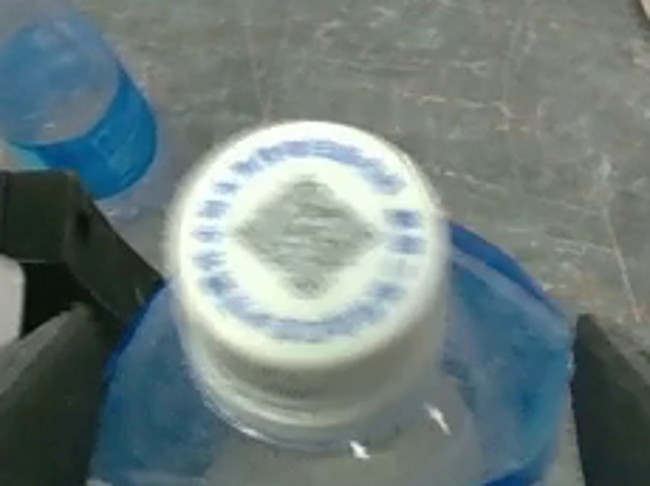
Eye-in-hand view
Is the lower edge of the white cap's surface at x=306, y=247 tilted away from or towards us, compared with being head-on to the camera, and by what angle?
25° towards

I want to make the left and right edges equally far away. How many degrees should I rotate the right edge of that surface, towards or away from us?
0°

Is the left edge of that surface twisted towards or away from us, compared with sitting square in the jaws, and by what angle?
2° towards

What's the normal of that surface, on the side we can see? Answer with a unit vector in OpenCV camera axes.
x=0.01, y=-0.42, z=-0.91

